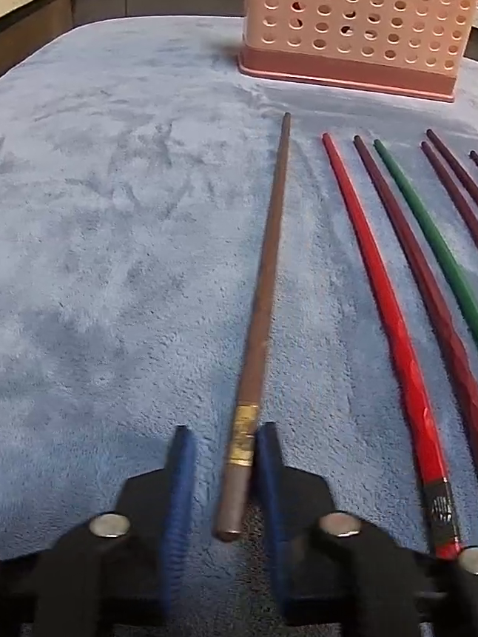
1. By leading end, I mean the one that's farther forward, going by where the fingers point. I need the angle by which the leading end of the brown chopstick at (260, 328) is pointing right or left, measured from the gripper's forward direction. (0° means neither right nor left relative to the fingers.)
11 degrees right
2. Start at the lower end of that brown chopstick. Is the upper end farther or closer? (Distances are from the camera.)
Farther
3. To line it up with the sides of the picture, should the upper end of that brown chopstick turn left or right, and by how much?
Turn it 8 degrees left
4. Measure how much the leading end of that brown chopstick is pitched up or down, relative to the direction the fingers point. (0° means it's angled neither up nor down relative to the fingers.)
35 degrees up
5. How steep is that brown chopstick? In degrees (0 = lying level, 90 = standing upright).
0 degrees
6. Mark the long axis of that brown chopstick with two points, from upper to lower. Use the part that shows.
(288, 113) and (226, 542)
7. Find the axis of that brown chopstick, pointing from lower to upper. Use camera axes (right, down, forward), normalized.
x=0.14, y=-0.75, z=0.65
